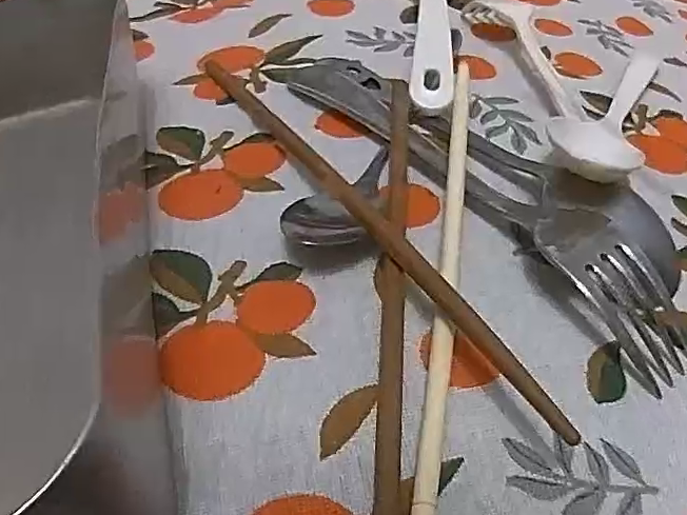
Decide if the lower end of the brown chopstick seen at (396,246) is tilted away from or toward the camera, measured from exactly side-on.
Toward.

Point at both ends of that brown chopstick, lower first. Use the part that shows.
(578,442) and (205,61)

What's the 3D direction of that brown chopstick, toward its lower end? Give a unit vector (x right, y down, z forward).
(0.52, 0.59, -0.62)

